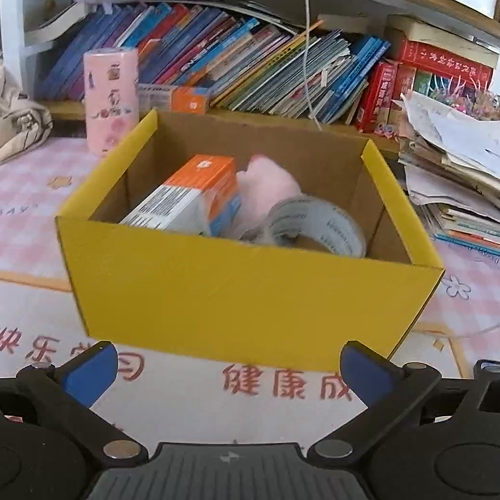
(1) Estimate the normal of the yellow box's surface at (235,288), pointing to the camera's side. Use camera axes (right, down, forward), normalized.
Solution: x=-0.05, y=0.63, z=-0.77
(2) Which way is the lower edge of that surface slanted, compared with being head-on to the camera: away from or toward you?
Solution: Away
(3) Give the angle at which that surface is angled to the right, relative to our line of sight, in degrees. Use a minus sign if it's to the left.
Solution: -7
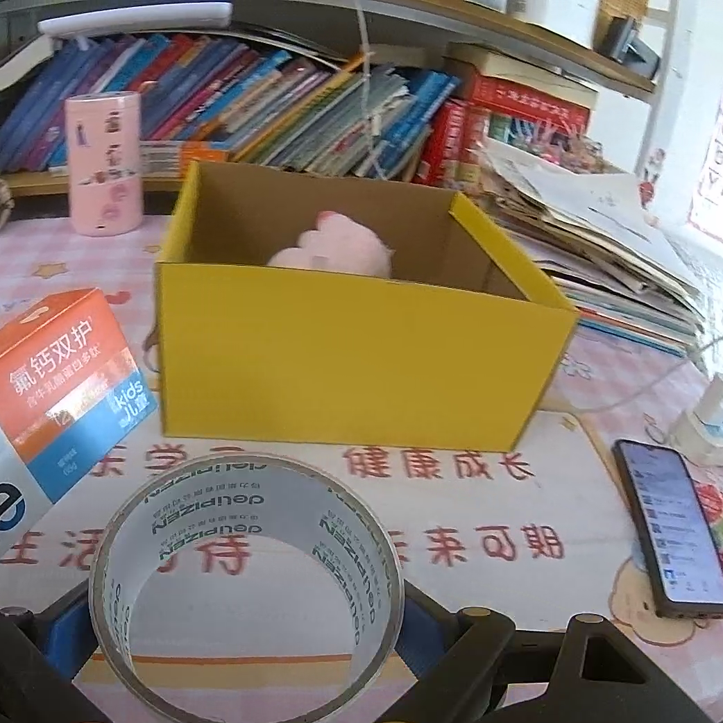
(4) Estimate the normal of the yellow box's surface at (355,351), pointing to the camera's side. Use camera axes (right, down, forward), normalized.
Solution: x=0.17, y=0.60, z=-0.78
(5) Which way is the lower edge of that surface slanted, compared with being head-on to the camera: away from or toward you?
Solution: Away
